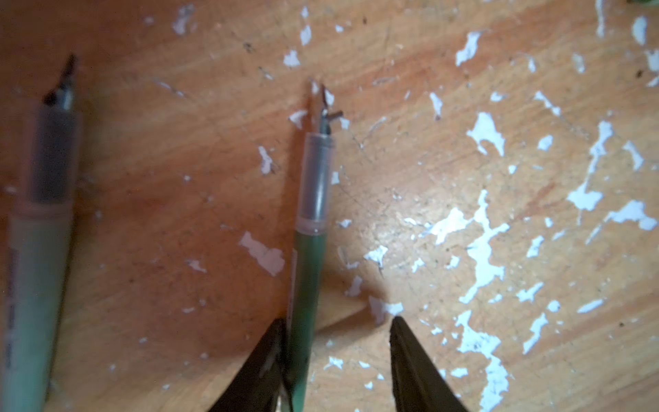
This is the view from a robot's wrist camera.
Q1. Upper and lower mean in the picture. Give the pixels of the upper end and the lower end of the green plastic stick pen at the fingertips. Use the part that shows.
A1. x=326, y=86 and x=293, y=411

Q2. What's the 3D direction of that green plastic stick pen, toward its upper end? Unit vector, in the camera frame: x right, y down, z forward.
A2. [0.12, -0.97, -0.20]

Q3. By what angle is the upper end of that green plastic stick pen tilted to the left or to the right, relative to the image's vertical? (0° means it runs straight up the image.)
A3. right by 6 degrees

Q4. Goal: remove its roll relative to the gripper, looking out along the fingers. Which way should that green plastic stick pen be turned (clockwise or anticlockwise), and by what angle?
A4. turn it anticlockwise by 7 degrees

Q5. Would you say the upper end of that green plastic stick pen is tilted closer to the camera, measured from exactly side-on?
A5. yep

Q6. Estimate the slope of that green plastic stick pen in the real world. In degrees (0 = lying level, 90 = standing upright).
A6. 3 degrees

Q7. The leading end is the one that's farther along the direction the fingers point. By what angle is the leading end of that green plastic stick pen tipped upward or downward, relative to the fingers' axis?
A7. up by 73 degrees

